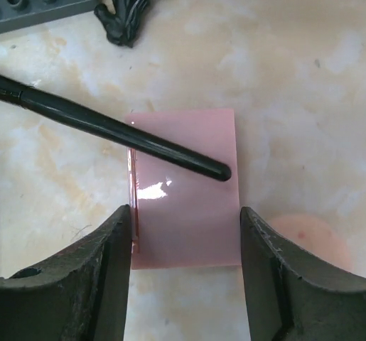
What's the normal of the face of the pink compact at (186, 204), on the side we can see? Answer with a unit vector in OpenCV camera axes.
[-0.03, -0.06, -1.00]
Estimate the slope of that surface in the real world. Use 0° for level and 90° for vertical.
3 degrees.
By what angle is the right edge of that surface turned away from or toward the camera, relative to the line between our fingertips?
Away from the camera by 1 degree.
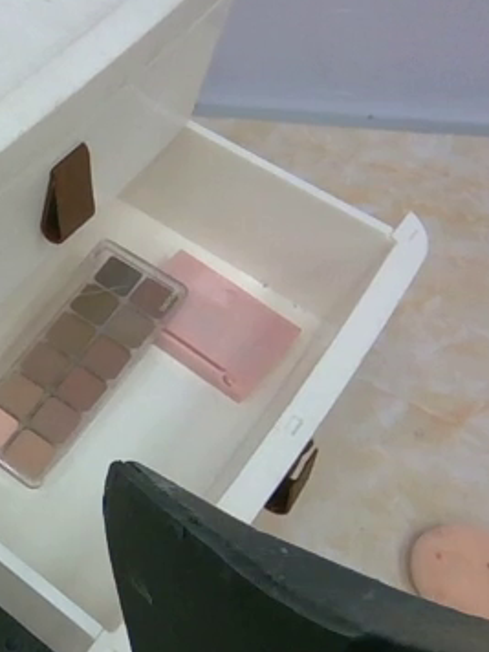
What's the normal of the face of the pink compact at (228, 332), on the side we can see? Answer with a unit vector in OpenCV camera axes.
[0.34, -0.51, -0.79]
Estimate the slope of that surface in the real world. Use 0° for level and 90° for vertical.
4 degrees.
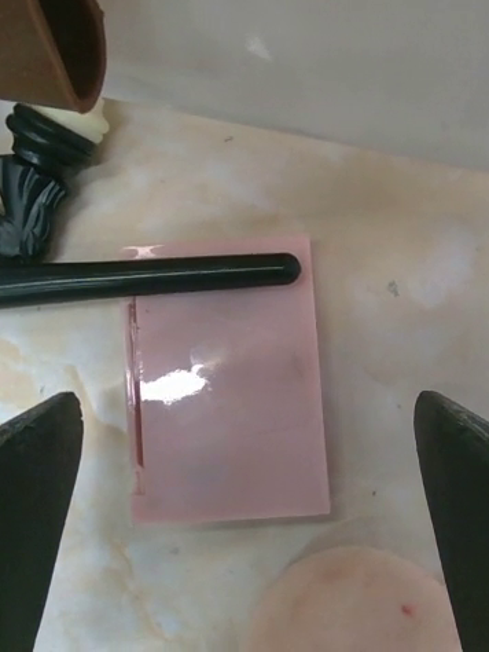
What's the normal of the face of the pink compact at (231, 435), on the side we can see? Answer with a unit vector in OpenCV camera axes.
[0.03, -0.16, -0.99]
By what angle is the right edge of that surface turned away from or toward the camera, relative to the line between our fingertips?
Away from the camera by 3 degrees.
